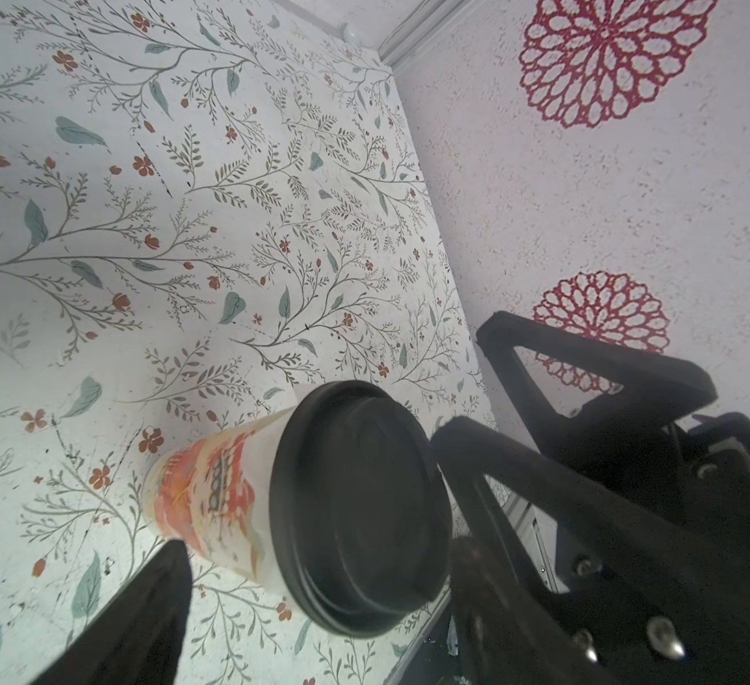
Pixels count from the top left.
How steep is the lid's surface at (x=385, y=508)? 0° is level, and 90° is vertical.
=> 9°
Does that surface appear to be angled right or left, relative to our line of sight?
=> right
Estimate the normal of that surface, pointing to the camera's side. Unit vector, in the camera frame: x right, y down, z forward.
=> x=0.64, y=-0.29, z=-0.71
